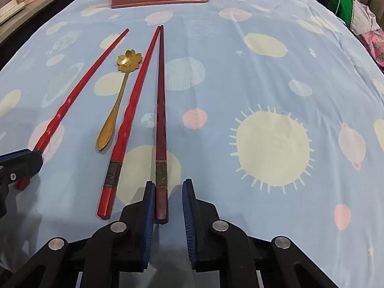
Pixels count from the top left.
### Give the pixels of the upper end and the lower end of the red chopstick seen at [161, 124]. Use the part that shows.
[161, 25] and [161, 223]

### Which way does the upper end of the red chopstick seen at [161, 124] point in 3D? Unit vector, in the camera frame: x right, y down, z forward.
x=-0.08, y=-0.85, z=0.53

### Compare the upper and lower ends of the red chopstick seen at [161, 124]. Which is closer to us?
Lower

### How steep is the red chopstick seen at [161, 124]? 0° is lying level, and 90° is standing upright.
1°

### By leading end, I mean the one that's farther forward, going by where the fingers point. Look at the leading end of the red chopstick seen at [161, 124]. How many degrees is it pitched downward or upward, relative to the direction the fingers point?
Up by 41°

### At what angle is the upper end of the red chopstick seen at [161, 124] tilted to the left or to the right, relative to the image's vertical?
0°

